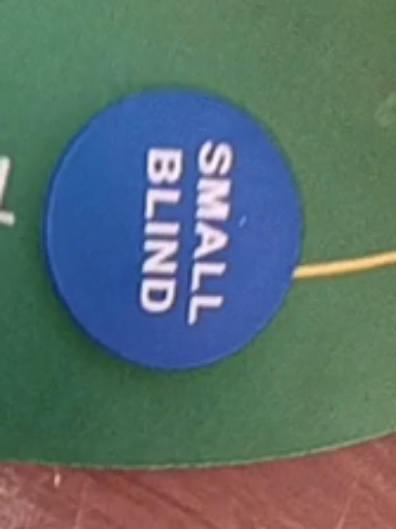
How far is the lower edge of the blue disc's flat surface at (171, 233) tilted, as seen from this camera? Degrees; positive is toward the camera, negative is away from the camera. -5
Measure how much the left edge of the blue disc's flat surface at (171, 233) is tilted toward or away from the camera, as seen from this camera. 21° toward
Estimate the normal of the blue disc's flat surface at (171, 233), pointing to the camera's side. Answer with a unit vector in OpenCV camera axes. [0.38, 0.12, -0.91]
